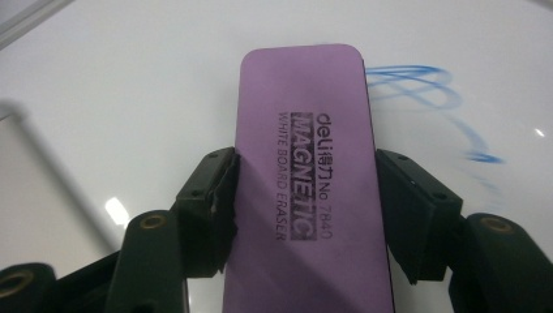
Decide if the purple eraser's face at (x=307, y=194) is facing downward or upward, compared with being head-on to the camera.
Upward

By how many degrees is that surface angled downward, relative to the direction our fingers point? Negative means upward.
-37

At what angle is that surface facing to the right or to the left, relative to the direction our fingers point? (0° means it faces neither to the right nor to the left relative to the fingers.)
6 degrees to the left

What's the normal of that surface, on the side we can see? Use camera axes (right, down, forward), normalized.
[-0.08, -0.32, -0.94]

